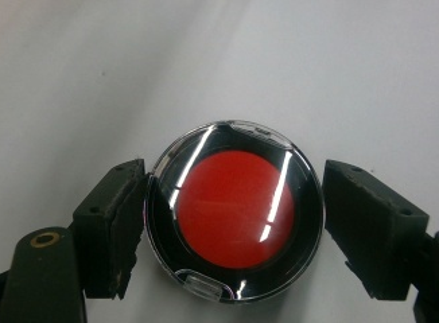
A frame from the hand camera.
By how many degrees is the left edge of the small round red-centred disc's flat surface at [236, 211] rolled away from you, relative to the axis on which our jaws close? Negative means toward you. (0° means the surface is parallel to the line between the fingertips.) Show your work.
Normal (right, down, forward): [0.05, -0.26, -0.97]
Line between the fingertips: [1.00, 0.00, 0.04]
Result: -1
